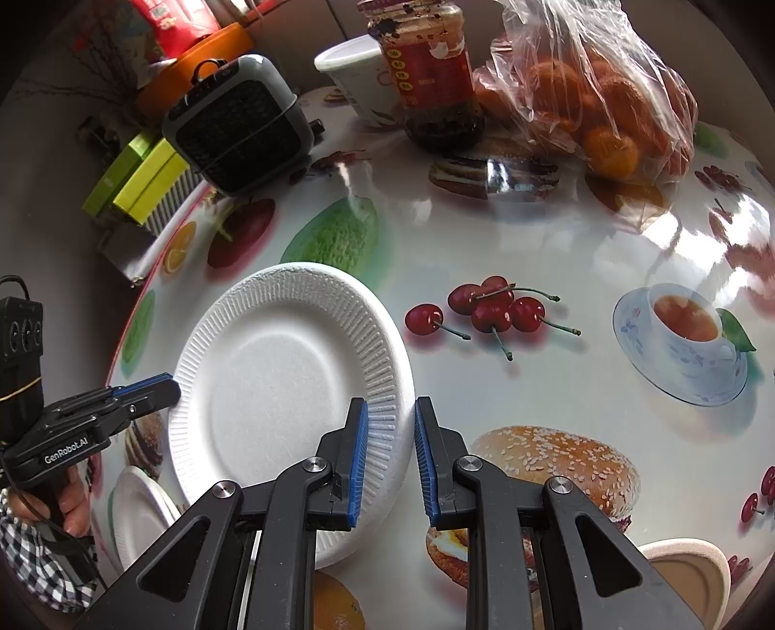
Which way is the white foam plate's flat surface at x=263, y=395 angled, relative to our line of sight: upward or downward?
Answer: Up
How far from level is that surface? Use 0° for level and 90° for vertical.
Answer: 3 degrees
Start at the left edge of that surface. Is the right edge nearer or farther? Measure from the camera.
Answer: Nearer
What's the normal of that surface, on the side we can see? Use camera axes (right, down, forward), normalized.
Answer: x=-0.30, y=-0.37, z=-0.88
